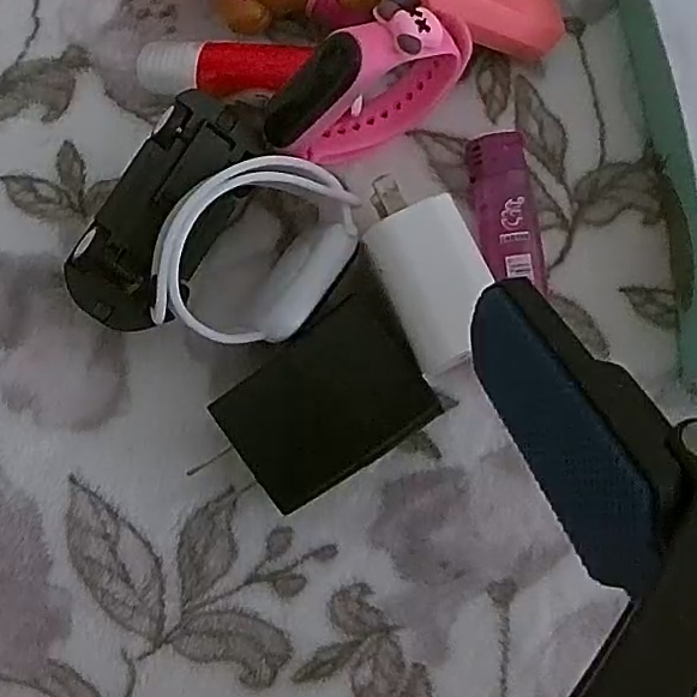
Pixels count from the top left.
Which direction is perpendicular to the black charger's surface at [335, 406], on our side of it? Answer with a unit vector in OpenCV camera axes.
x=0.03, y=-0.05, z=-1.00
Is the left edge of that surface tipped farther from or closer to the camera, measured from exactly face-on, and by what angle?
Closer by 1 degree
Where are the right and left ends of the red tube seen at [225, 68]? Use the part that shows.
[313, 66] and [137, 71]
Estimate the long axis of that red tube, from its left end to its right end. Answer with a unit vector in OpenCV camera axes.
x=0.97, y=0.11, z=-0.21
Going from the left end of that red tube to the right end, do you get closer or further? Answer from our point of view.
Closer
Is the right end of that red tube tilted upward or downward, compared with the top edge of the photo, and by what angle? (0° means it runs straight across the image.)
Up by 2 degrees
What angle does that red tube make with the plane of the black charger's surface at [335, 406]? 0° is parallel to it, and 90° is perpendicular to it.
14 degrees
